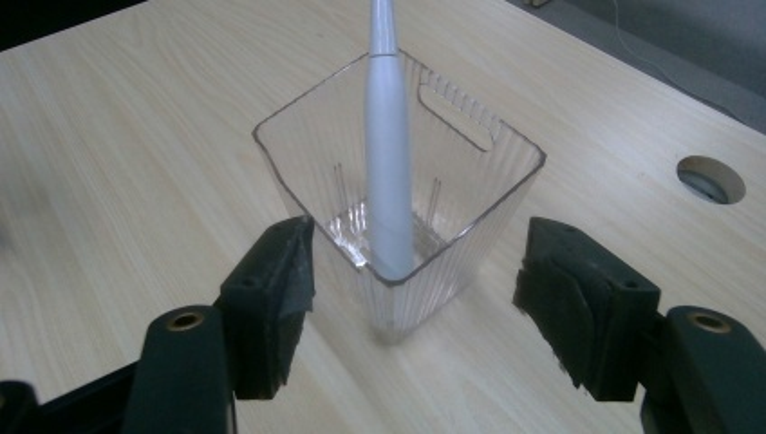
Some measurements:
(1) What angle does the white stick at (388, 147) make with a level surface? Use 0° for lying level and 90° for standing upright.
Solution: 43 deg
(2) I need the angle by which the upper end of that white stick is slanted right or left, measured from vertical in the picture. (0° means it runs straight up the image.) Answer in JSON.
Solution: {"direction": "left", "degrees": 3}
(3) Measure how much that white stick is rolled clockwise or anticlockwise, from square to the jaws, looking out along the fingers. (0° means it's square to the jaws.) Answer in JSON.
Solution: {"direction": "anticlockwise", "degrees": 3}
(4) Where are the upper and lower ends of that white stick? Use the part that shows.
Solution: (381, 0) and (394, 279)
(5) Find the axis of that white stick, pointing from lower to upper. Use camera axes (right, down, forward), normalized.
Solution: [-0.05, -0.98, -0.17]
